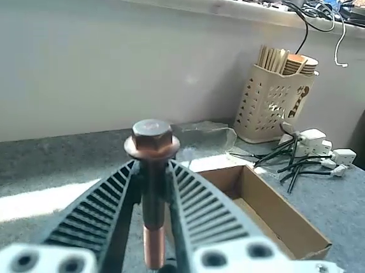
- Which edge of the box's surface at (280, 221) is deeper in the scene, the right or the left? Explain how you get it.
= Normal (right, down, forward): (-0.84, -0.03, -0.54)
Result: left
